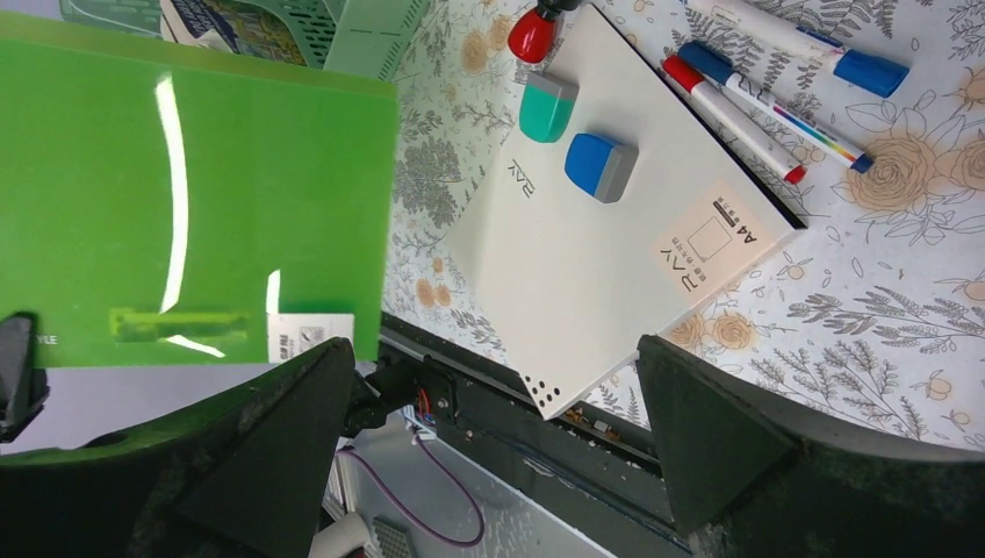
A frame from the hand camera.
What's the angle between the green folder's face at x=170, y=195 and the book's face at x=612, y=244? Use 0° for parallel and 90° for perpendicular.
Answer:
66°.
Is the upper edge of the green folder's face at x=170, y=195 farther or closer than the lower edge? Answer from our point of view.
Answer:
Closer.
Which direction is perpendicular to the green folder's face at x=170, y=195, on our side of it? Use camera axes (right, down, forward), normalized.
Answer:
(0.26, 0.39, -0.88)
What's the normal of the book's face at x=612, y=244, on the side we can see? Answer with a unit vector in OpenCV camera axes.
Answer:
(-0.77, 0.16, -0.62)
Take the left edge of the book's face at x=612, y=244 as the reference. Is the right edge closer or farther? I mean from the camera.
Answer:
Closer.
